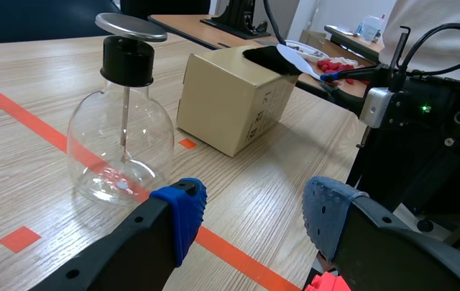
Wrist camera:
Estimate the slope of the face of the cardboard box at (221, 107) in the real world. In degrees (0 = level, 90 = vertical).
89 degrees
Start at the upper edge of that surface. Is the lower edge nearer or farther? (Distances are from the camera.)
Farther
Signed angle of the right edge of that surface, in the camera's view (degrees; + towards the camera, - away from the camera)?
31
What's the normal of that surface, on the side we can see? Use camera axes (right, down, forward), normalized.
x=-0.47, y=0.35, z=-0.81
